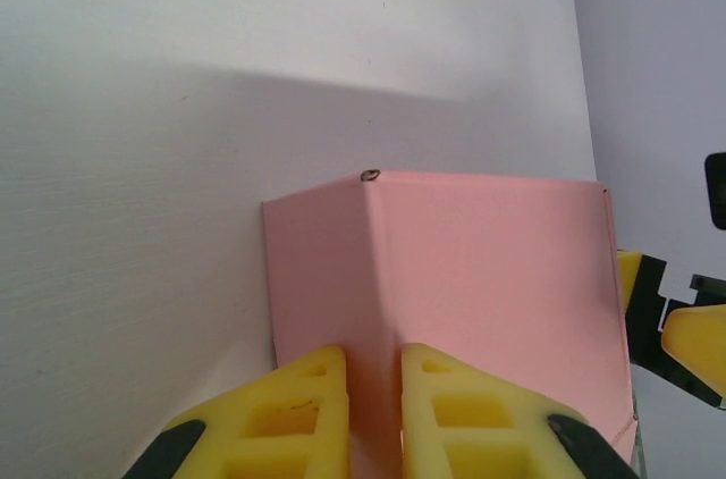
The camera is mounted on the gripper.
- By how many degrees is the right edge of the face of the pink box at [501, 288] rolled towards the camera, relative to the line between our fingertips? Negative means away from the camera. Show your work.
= Normal (right, down, forward): [0.72, -0.04, -0.69]
Line between the fingertips: [1.00, 0.00, -0.01]
Result: -47
